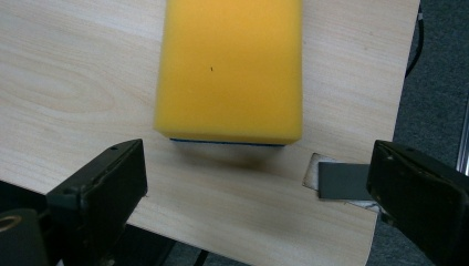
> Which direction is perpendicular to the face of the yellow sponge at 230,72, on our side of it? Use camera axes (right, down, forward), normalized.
x=0.01, y=-0.18, z=-0.98
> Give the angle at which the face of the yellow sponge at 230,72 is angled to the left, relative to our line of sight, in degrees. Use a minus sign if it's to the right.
1
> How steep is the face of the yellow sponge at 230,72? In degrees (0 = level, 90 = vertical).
0°.
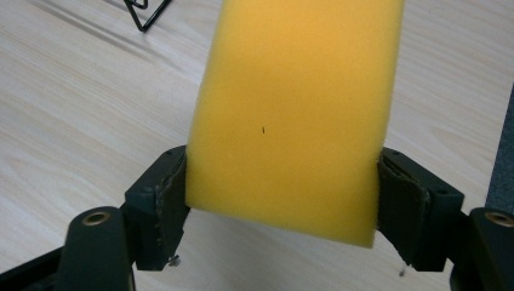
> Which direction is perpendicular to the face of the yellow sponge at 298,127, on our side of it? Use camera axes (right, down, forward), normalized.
x=-0.04, y=-0.09, z=-1.00
